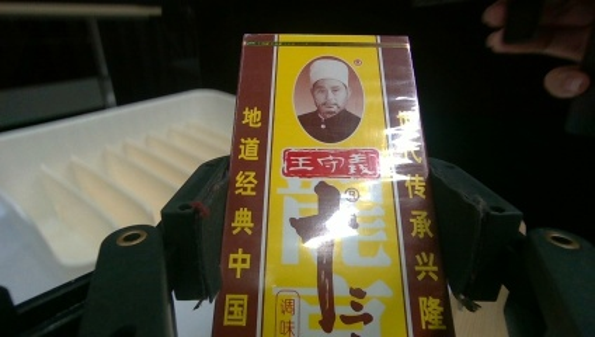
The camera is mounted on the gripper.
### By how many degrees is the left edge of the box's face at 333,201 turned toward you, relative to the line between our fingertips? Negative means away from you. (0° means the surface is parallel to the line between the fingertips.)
-1

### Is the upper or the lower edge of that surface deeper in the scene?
upper

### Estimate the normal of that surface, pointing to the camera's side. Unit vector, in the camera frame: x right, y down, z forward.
[-0.01, -0.40, -0.92]

